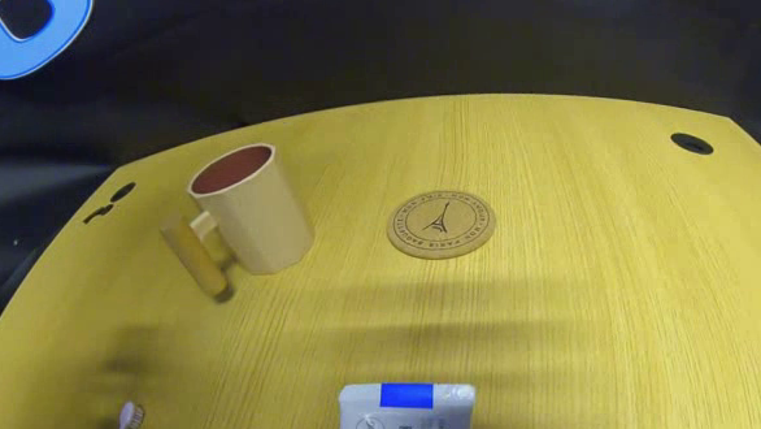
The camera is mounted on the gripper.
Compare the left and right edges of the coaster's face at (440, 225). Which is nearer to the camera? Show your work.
Normal (right, down, forward): (-0.27, -0.76, -0.60)
Result: Right.
